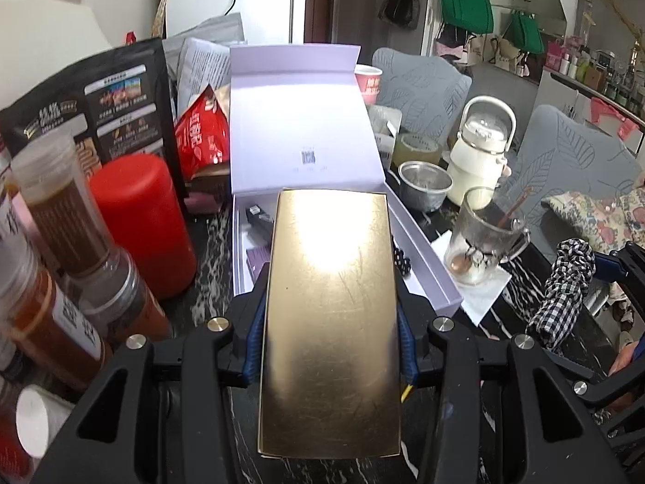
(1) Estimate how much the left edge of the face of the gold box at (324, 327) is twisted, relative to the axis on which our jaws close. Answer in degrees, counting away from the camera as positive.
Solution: -2
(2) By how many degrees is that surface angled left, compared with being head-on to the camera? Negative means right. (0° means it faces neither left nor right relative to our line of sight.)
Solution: -3
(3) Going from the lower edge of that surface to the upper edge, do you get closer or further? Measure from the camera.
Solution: further
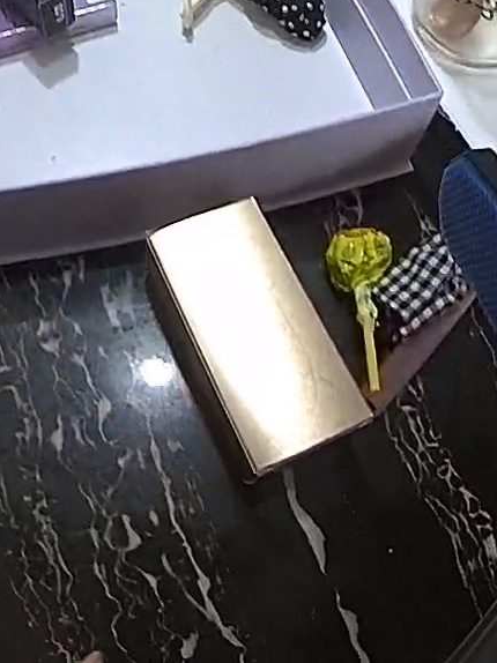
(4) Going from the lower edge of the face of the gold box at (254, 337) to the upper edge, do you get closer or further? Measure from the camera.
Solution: further
